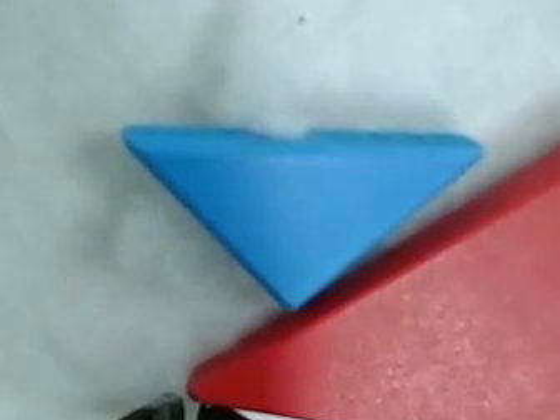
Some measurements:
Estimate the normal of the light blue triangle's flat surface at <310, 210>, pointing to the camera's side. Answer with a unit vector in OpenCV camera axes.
x=0.20, y=0.30, z=-0.93
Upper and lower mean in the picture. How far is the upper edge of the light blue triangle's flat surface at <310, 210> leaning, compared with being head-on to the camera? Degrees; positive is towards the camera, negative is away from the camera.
18
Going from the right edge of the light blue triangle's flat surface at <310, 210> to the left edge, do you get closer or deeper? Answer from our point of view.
Closer
